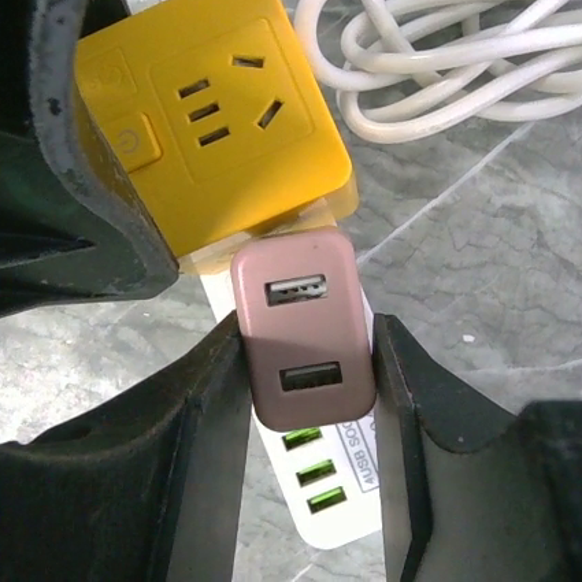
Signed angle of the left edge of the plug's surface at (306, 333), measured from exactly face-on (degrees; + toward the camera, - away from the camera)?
-4
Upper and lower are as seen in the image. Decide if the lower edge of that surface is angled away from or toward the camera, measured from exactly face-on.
Away
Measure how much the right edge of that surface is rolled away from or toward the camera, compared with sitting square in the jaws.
0°
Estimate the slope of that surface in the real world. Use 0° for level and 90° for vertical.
5°
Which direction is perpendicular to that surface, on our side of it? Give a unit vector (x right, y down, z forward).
(-0.09, 0.08, -0.99)
